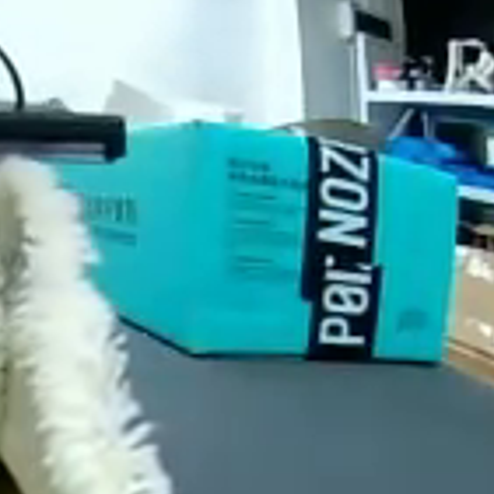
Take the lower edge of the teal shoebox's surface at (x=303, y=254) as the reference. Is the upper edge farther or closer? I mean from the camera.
Closer
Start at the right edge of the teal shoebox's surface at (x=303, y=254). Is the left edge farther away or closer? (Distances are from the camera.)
Closer
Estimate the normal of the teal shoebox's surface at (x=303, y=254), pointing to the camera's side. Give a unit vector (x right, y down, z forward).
[0.53, 0.13, -0.84]
